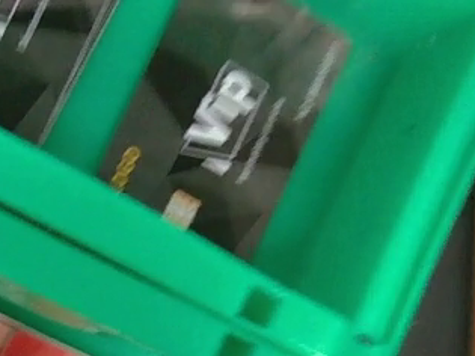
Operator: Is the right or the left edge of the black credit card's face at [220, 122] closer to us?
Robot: left
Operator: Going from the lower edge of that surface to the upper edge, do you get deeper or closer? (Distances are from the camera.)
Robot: deeper
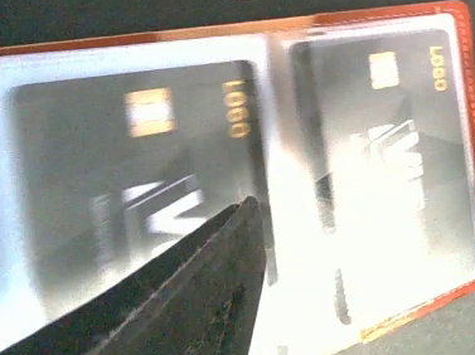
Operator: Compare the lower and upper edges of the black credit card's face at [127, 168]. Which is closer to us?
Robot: upper
